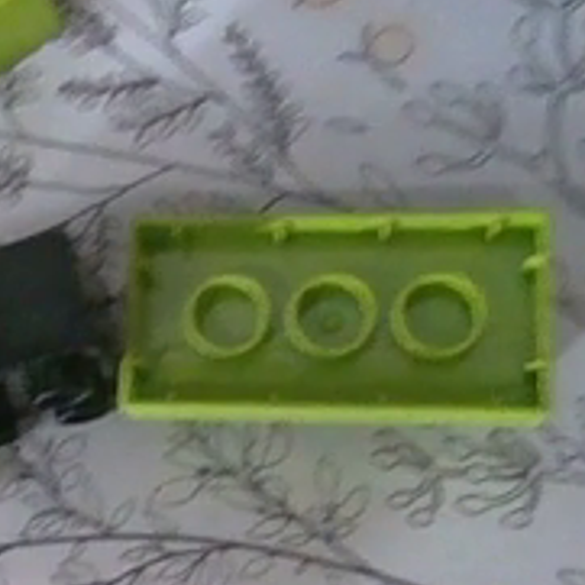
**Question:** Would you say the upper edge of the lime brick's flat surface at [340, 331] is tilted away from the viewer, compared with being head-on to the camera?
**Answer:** yep

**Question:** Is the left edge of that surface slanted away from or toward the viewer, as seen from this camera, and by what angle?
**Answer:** away by 2 degrees

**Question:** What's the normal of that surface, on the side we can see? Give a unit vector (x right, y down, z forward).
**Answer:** [-0.08, -0.30, -0.95]

